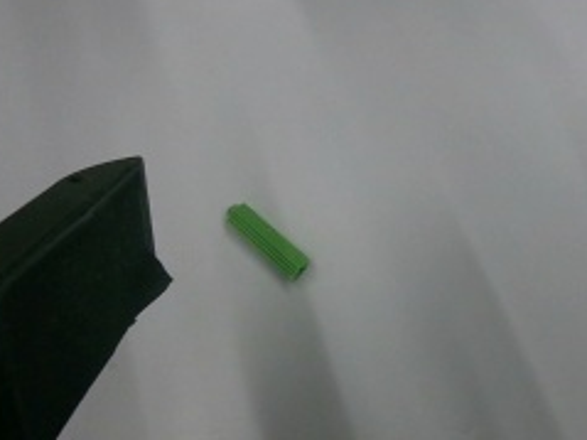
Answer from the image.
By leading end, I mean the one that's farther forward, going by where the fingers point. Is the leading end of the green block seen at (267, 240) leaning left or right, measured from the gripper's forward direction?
Left.
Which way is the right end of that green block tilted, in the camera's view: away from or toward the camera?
Toward.
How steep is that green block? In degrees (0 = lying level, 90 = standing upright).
1°.
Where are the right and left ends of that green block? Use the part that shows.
(302, 272) and (231, 208)
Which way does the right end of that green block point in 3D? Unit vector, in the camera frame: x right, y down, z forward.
x=0.72, y=0.62, z=-0.31
